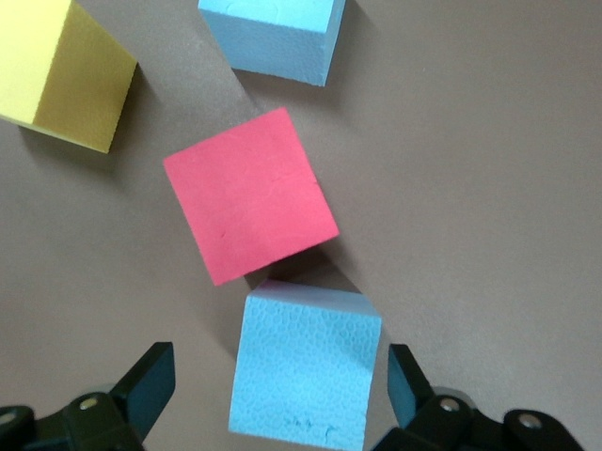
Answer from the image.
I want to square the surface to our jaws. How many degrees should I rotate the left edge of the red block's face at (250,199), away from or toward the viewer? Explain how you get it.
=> Normal (right, down, forward): x=-0.06, y=-0.01, z=-1.00
Line between the fingertips: x=1.00, y=-0.02, z=-0.01
Result: turn it 3° toward the viewer
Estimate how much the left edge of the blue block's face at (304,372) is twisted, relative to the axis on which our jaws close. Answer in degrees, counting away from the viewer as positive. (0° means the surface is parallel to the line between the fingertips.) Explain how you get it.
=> Normal (right, down, forward): x=-0.06, y=-0.02, z=-1.00
Line between the fingertips: x=1.00, y=-0.02, z=-0.01
Result: 3
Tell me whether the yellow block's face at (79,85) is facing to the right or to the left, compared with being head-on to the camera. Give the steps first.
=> Normal (right, down, forward): x=0.95, y=0.31, z=-0.06
Result: right
